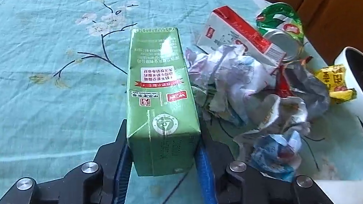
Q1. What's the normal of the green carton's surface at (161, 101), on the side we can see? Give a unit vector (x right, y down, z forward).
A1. x=0.01, y=-0.60, z=-0.80

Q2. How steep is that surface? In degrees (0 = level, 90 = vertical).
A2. 15°.

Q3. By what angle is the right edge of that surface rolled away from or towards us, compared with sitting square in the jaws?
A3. 3° towards us.

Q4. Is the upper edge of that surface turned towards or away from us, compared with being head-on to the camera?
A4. Away from us.

